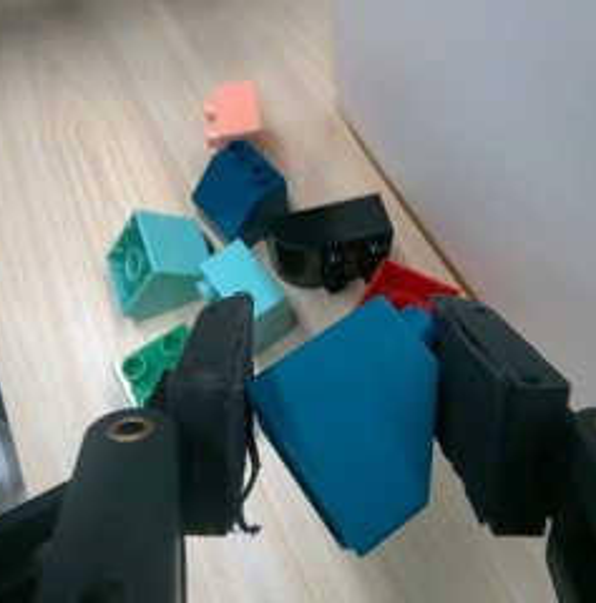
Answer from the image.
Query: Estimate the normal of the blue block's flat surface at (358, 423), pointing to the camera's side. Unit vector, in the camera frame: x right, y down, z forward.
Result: x=0.13, y=-0.19, z=-0.97
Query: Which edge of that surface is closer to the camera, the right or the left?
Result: the left edge
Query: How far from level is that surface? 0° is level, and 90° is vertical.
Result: 19 degrees
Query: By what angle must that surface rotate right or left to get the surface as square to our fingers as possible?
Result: turn it 7 degrees left
